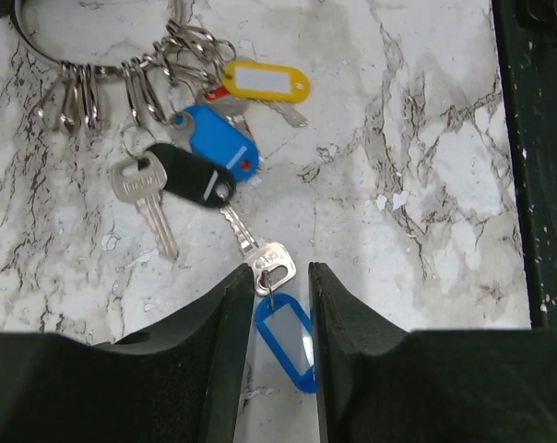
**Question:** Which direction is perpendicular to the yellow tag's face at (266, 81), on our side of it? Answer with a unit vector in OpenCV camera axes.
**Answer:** x=0.19, y=-0.21, z=-0.96

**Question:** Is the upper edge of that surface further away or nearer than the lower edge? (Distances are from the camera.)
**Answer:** further away

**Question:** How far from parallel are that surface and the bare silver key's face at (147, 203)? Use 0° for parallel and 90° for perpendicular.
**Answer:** 6°

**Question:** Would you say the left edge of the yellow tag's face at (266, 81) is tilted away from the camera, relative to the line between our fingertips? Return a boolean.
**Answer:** false

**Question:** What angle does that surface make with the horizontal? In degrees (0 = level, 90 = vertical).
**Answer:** 5°

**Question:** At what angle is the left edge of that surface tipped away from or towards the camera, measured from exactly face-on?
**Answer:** 12° towards

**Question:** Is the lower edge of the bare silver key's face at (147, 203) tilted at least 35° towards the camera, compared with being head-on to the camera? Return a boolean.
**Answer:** false

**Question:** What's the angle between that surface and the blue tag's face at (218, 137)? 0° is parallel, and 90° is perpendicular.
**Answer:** 15°

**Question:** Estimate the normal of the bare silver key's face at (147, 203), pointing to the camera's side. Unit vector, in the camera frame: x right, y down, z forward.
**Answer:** x=0.09, y=-0.25, z=-0.96

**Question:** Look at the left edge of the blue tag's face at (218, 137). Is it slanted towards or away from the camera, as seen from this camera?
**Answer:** away

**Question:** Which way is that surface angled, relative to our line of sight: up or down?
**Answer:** up

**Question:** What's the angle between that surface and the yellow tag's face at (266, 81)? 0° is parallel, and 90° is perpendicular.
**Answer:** 21°

